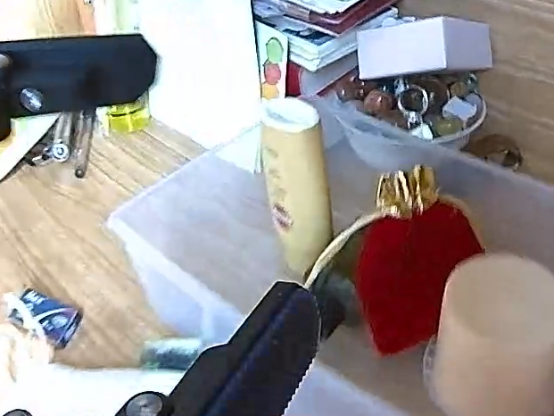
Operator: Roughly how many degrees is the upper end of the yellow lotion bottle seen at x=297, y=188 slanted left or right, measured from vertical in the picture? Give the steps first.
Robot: Ends: upper x=288, y=98; lower x=311, y=278
Result: 7 deg left.
